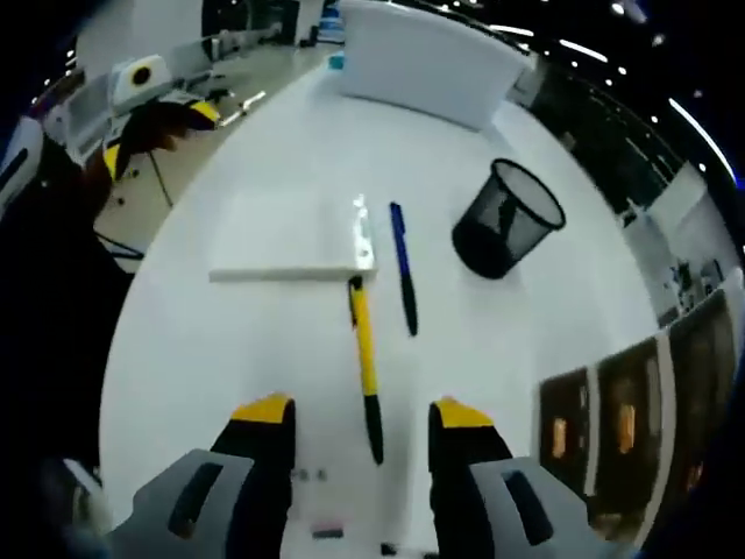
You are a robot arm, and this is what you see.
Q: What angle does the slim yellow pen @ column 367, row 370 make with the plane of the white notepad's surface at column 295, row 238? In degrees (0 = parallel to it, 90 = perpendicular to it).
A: 0°
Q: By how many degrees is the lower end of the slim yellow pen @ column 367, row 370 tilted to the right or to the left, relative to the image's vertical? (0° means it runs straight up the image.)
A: right by 6°
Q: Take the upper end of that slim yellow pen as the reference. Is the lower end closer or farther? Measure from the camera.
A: closer
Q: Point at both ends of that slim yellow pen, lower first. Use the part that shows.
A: column 378, row 464 and column 357, row 276
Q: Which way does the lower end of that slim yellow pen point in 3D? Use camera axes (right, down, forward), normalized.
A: x=0.12, y=0.87, z=-0.48
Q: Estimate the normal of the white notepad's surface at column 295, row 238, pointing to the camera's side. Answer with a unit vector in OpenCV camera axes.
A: x=0.19, y=-0.50, z=-0.85
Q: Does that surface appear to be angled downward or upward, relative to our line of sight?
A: up
